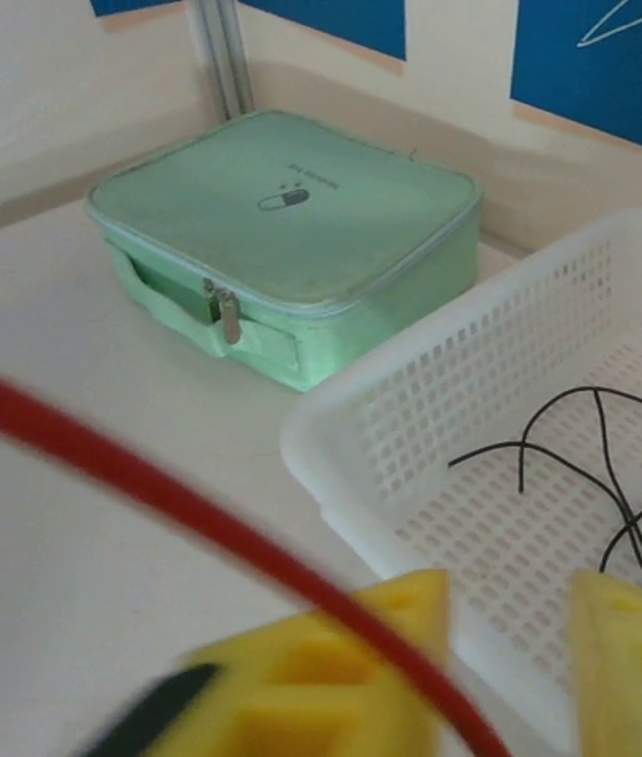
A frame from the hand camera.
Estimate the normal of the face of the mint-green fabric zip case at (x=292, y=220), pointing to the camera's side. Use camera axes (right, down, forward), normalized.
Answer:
x=-0.13, y=-0.68, z=-0.72
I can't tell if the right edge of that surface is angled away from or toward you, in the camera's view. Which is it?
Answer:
toward
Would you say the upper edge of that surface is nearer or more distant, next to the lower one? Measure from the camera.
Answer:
more distant
